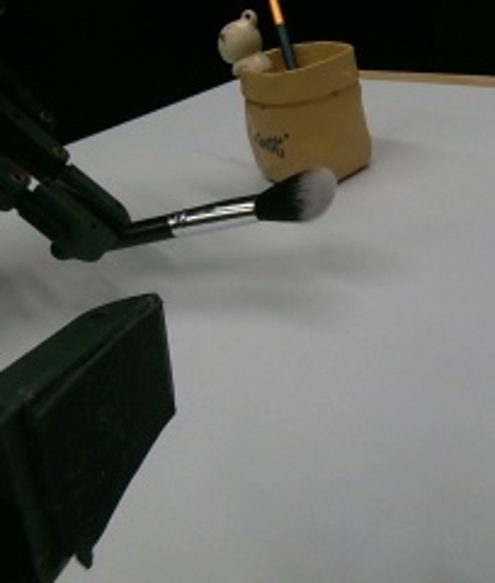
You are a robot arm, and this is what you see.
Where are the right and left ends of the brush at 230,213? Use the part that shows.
338,190 and 112,238

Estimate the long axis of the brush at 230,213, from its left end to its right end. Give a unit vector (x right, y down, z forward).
(0.85, -0.13, -0.51)

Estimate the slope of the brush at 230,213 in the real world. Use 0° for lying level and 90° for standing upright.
8°

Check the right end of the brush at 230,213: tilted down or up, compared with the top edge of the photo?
up

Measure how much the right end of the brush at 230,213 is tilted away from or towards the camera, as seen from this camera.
32° towards the camera

